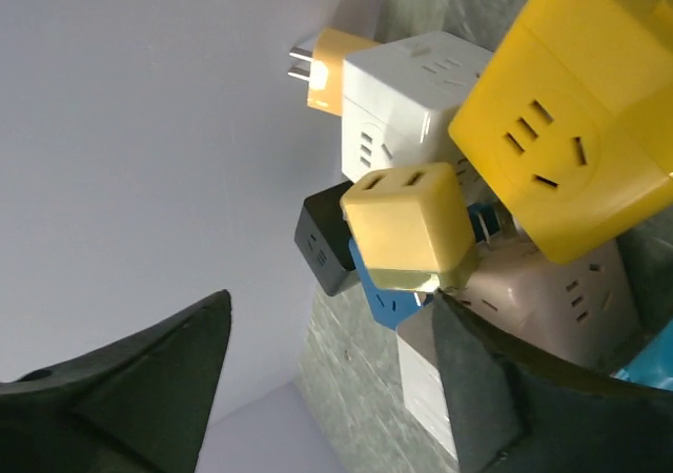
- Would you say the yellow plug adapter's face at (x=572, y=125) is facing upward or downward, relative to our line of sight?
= Down
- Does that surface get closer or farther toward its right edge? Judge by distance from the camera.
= Closer
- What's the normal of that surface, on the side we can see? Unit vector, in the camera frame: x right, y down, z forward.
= [-0.83, 0.37, -0.42]
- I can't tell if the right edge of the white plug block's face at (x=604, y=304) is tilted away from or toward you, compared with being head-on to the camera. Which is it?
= Away
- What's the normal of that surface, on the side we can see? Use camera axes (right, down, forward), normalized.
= [0.41, 0.03, -0.91]
